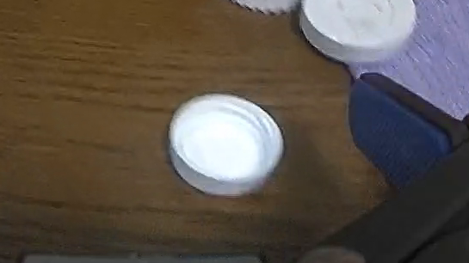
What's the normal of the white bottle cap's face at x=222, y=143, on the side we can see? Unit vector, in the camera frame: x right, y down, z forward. (0.16, -0.58, -0.80)
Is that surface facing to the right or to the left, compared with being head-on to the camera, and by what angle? right by 10 degrees
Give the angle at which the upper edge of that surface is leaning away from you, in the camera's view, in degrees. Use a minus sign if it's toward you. 35
